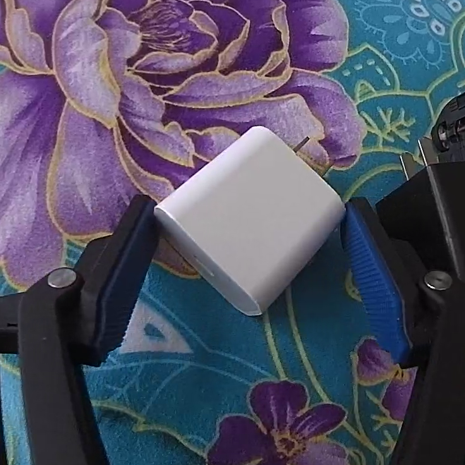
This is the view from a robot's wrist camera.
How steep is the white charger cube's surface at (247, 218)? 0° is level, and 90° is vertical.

2°.

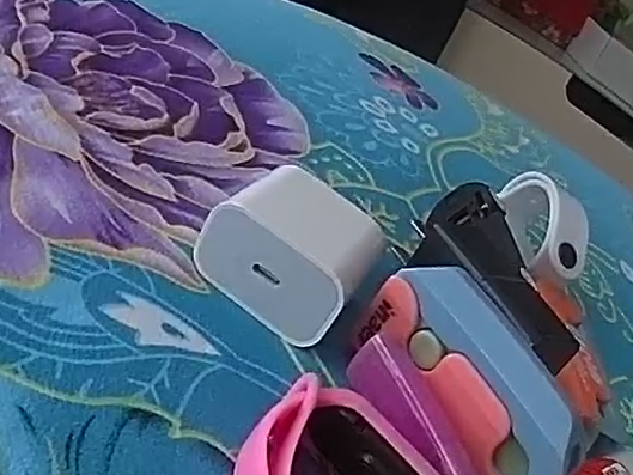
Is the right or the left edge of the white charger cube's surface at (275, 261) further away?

The left edge.

